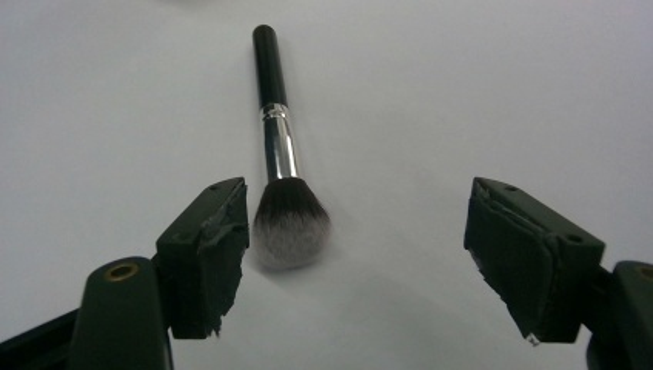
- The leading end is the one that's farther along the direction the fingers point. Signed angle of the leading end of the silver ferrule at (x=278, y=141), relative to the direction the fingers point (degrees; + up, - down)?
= 39
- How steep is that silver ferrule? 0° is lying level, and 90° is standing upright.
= 4 degrees.
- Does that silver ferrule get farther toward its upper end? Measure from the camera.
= Yes.
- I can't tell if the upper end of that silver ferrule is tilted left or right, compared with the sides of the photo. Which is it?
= Left.
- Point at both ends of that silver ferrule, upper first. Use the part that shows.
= (x=273, y=103) and (x=284, y=178)
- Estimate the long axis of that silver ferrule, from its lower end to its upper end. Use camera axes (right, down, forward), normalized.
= [-0.19, -0.82, 0.54]
